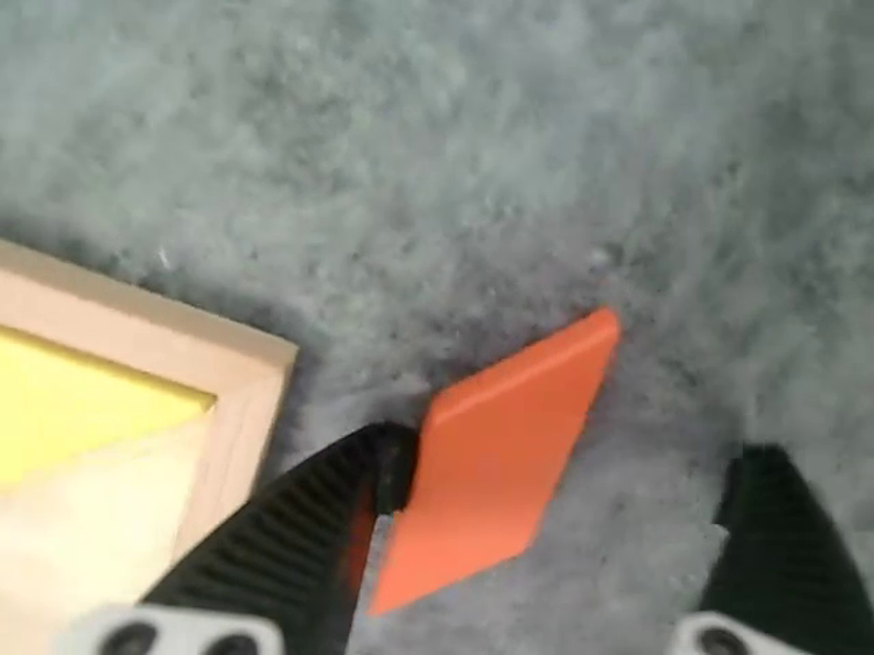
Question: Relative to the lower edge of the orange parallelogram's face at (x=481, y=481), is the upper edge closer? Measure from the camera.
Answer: yep

